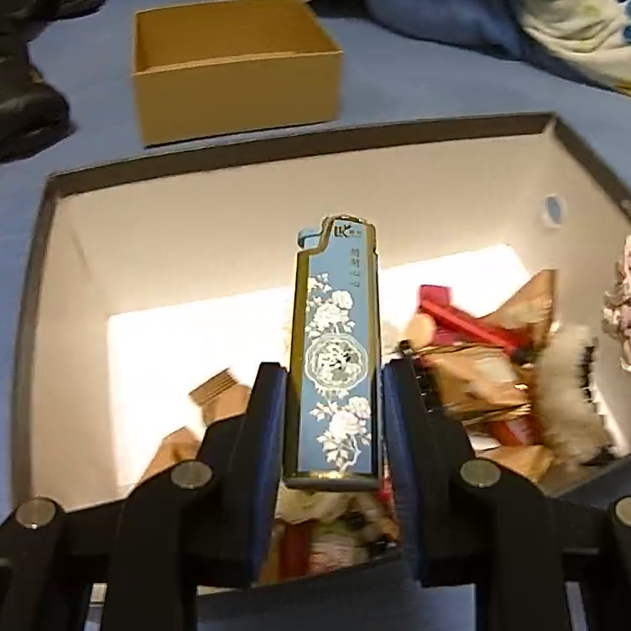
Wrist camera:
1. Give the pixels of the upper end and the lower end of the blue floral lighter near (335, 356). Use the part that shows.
(345, 214) and (325, 497)
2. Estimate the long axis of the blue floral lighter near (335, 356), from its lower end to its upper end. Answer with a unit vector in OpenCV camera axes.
(0.08, -0.87, 0.49)
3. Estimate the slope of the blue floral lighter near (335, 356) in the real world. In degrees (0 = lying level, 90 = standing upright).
7°
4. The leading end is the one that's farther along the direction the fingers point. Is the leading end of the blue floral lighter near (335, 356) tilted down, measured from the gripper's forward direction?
no
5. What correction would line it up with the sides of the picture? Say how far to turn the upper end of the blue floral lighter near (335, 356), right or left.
turn it 4° left
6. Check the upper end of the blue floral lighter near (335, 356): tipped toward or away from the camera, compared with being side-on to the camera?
away from the camera
